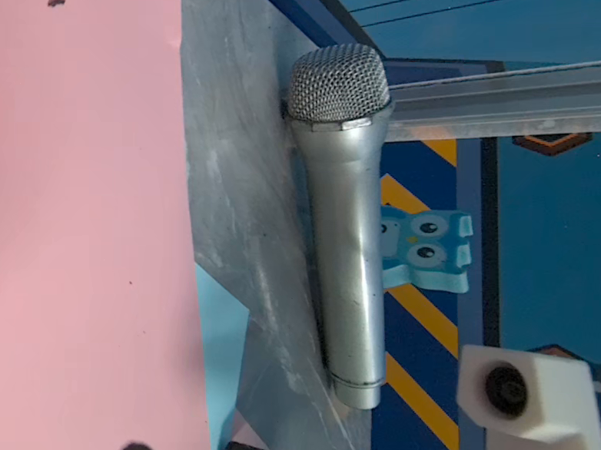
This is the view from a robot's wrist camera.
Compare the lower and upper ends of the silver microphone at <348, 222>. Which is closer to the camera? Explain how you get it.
Ends: lower <358, 408>; upper <339, 45>
Axis, upper to lower (right, down, forward): [0.05, 0.85, 0.52]
Result: Upper.
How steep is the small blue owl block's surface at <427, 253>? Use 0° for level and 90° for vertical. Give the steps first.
Normal (right, down, forward): [-0.19, -0.63, -0.75]
Up: [0.97, 0.03, -0.25]
Result: 90°.
